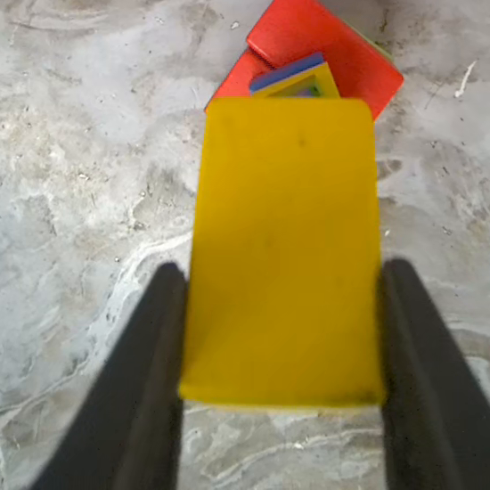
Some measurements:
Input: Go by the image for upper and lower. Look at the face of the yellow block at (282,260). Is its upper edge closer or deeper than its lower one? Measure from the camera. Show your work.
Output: Normal (right, down, forward): [-0.06, -0.24, -0.97]
Result: Deeper.
